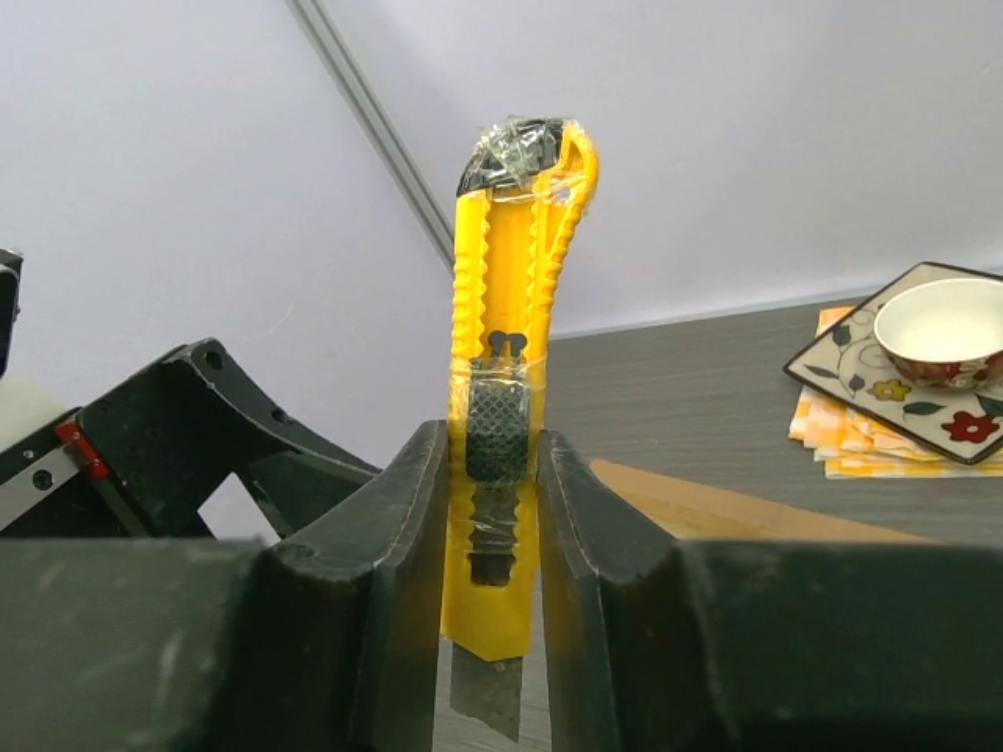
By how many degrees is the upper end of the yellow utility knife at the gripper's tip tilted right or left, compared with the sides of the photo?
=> 3 deg right.
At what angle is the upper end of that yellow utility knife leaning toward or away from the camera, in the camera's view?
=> 5 deg toward the camera.
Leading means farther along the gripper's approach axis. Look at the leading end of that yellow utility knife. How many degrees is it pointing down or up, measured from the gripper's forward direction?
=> 43 deg up.
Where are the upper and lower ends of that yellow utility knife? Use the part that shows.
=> (x=513, y=115) and (x=484, y=661)
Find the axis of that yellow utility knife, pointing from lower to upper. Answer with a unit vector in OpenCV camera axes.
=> x=0.05, y=-1.00, z=-0.06
